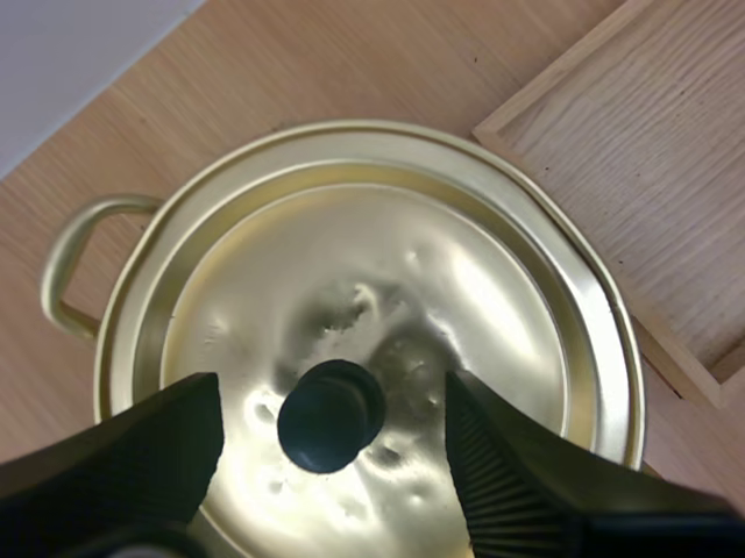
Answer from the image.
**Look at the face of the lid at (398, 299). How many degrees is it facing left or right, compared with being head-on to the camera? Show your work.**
Normal (right, down, forward): (-0.13, 0.01, -0.99)
Result: Left by 4 degrees.

